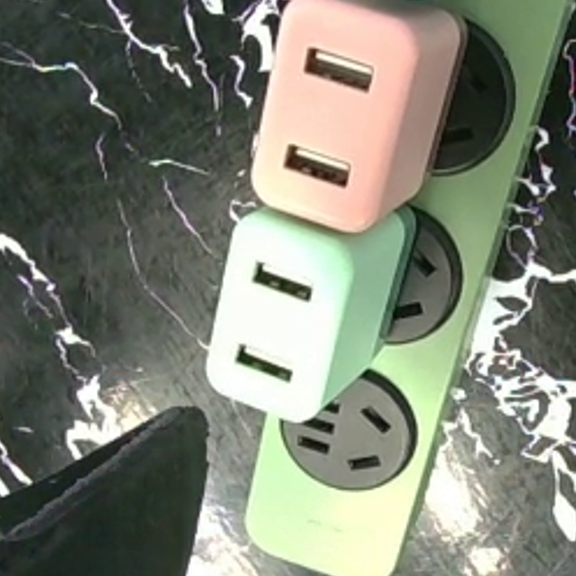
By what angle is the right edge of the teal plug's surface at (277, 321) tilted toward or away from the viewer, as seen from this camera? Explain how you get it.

Normal (right, down, forward): x=-0.39, y=0.27, z=-0.88
Result: 25 degrees toward

